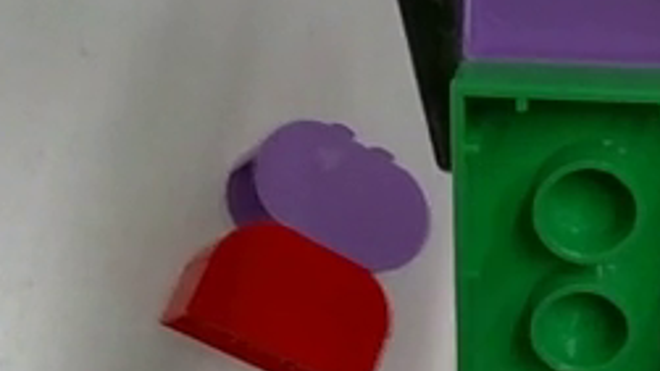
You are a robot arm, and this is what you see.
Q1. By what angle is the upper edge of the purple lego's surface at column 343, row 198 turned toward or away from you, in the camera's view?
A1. away by 14°

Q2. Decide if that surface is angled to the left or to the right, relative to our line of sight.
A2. right

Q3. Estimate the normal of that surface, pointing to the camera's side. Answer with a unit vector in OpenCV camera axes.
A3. x=0.38, y=-0.24, z=-0.89

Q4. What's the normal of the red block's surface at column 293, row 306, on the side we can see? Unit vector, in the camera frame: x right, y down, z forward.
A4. x=0.37, y=-0.22, z=-0.90

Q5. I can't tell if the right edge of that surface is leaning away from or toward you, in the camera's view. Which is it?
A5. away

